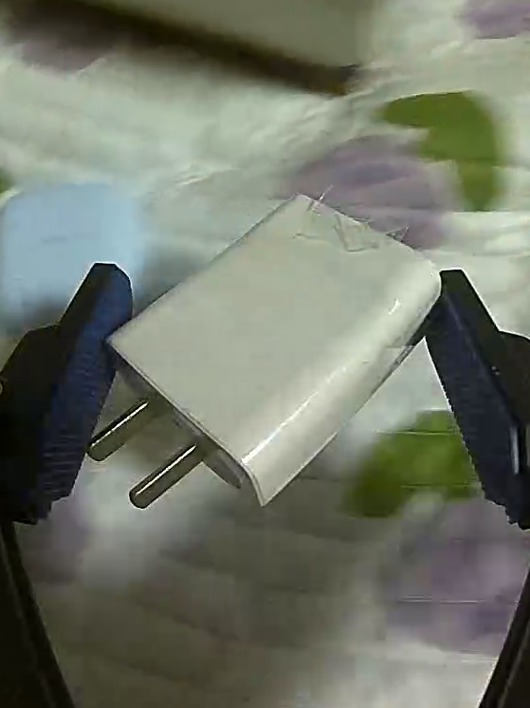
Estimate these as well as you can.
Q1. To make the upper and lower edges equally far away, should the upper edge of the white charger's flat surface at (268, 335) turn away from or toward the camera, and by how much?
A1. turn it toward the camera by 27 degrees

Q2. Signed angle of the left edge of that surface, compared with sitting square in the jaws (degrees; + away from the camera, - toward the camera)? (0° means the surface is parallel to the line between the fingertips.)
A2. 1

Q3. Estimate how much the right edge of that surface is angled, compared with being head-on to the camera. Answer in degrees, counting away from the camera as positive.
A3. -2

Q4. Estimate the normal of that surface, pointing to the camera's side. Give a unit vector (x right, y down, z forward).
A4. x=-0.03, y=-0.43, z=-0.90

